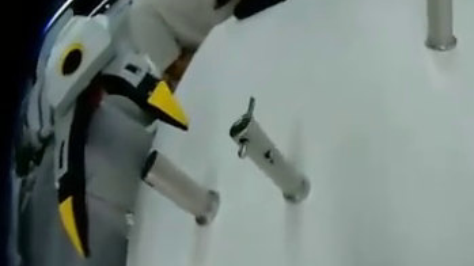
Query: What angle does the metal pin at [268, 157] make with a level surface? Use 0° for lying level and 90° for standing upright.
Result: 89 degrees
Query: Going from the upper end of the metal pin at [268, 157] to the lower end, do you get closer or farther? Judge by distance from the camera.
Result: Farther
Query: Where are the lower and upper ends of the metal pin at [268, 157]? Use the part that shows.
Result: [306, 197] and [232, 116]
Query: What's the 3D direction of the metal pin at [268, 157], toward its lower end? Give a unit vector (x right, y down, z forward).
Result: x=0.59, y=0.60, z=0.54
